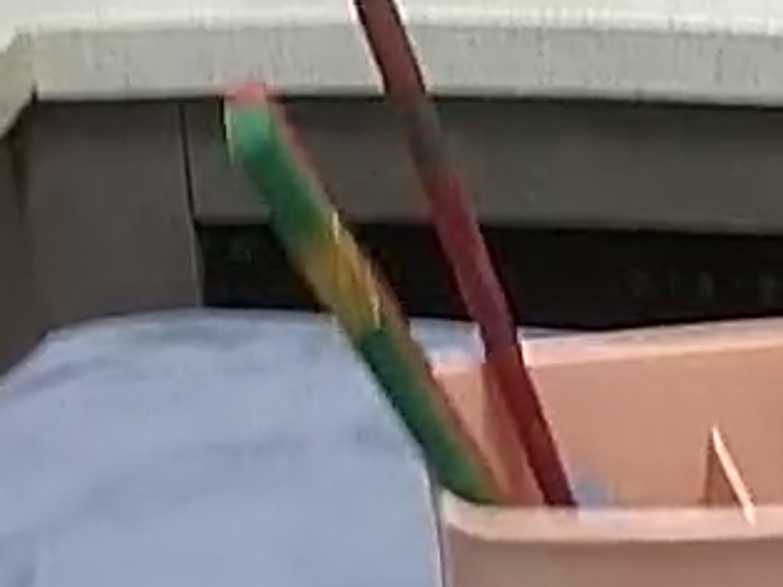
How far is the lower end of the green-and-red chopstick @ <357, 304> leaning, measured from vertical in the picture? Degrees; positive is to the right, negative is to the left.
32
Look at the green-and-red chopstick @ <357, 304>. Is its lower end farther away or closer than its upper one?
Farther away
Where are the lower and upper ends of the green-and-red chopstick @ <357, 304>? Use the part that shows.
<485, 510> and <230, 98>
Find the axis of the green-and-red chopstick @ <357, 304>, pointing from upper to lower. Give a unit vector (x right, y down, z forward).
x=0.44, y=0.73, z=0.52
